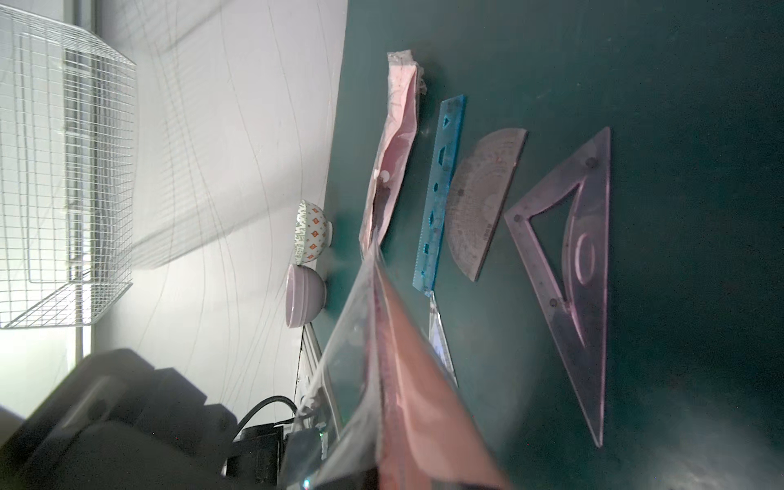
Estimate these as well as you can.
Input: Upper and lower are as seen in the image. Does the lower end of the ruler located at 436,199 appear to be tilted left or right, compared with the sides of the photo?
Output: left
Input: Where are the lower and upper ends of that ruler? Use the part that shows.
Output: 420,294 and 454,94
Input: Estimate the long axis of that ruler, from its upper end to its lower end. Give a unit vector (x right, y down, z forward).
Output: x=-0.16, y=0.98, z=0.14
